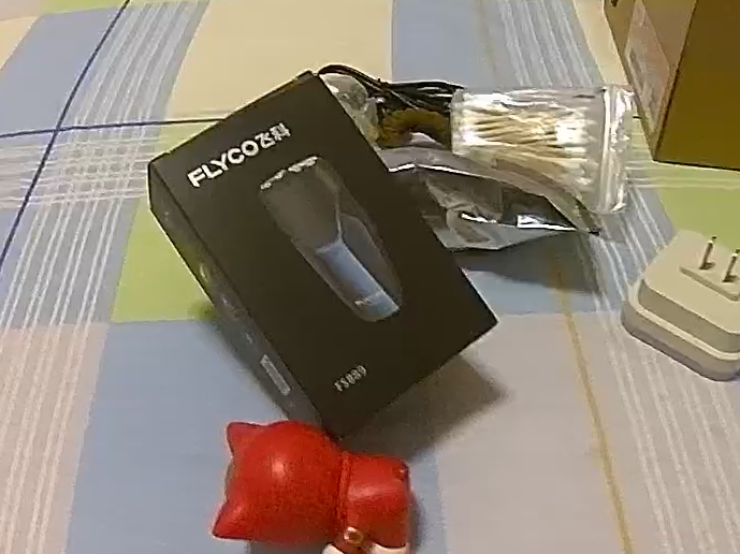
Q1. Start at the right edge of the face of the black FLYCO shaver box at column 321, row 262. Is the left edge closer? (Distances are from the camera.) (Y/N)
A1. Y

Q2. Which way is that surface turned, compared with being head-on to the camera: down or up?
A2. Up

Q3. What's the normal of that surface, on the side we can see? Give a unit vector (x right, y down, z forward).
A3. x=0.23, y=-0.29, z=-0.93

